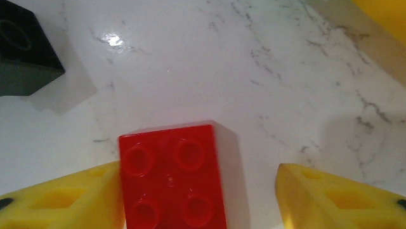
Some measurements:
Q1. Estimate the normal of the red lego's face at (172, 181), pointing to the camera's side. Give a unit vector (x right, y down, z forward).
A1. (0.05, -0.04, -1.00)

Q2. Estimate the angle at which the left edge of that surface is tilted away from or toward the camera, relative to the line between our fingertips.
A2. 3 degrees toward the camera

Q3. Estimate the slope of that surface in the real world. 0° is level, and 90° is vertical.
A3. 9 degrees

